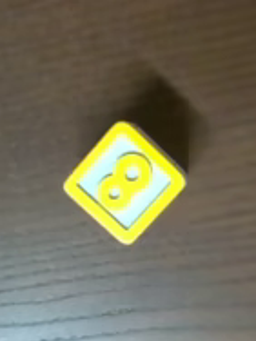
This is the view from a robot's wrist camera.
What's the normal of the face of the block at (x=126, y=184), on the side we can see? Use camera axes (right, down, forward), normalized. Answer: [-0.08, 0.07, -0.99]
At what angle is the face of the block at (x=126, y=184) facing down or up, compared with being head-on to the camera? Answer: 5 degrees down
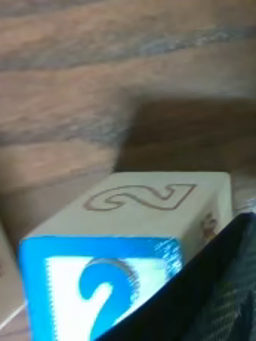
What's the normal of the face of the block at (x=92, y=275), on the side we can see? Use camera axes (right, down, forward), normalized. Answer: [-0.46, 0.30, -0.84]
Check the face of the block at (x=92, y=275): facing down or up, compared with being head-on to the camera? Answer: Down
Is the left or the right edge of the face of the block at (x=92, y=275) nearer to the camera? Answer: Right
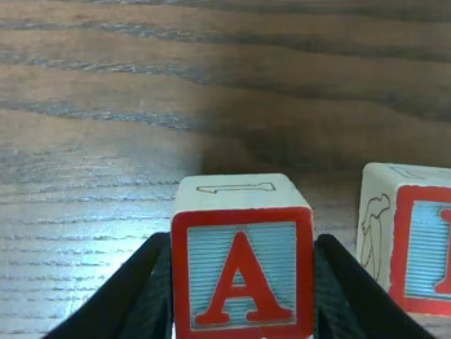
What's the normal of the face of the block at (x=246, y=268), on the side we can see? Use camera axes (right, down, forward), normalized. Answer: [0.07, 0.08, -0.99]
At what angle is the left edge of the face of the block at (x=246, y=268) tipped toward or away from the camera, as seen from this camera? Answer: 7 degrees toward
